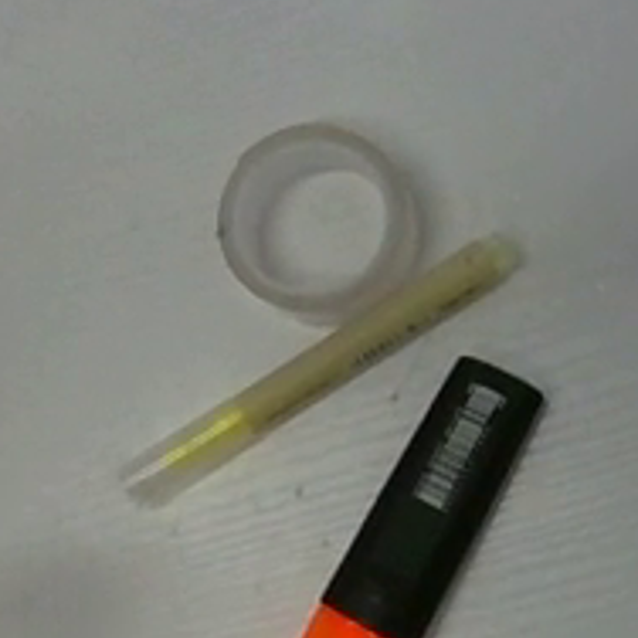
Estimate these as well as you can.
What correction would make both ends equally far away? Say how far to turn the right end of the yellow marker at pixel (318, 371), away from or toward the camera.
turn it away from the camera by 8°
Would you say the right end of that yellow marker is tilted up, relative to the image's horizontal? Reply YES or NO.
YES
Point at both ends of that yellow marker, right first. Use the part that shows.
(515, 245) and (129, 491)
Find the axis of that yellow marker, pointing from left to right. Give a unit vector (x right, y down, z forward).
x=0.84, y=-0.54, z=-0.11
